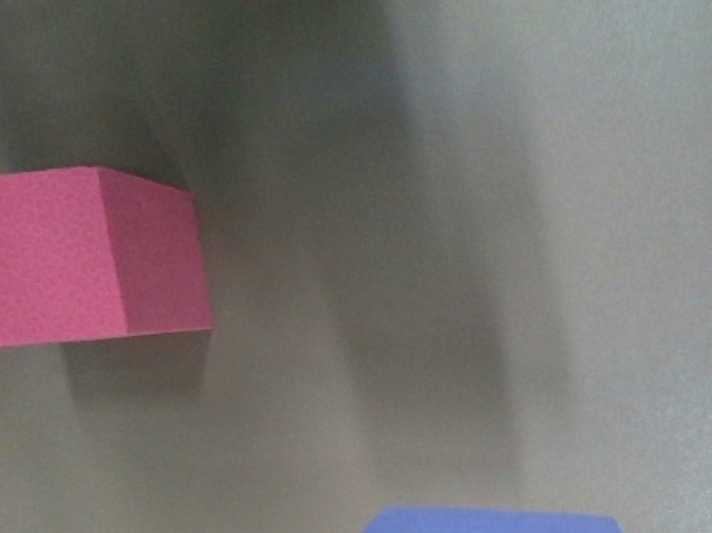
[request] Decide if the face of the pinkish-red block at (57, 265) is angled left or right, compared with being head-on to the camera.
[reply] left
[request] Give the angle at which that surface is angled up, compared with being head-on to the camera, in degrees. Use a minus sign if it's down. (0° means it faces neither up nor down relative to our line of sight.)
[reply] 0
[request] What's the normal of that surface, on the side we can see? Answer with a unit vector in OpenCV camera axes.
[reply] (-0.31, -0.04, -0.95)
